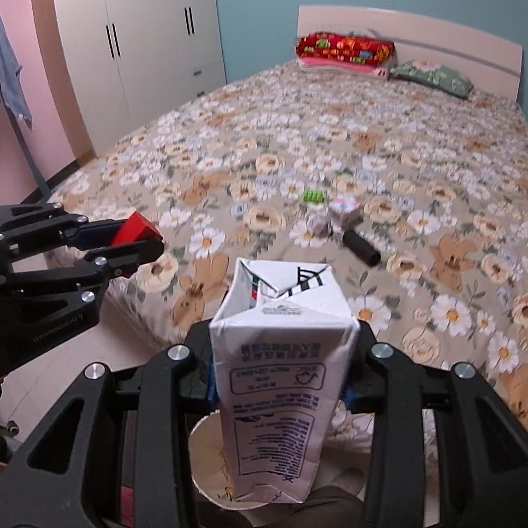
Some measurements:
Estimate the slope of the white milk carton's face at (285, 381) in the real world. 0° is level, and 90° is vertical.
60°
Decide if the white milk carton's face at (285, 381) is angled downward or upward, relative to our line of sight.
Down
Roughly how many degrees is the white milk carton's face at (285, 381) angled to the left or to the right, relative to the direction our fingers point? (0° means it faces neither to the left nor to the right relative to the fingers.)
4° right
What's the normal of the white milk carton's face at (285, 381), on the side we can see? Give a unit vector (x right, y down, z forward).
x=0.01, y=0.34, z=-0.94
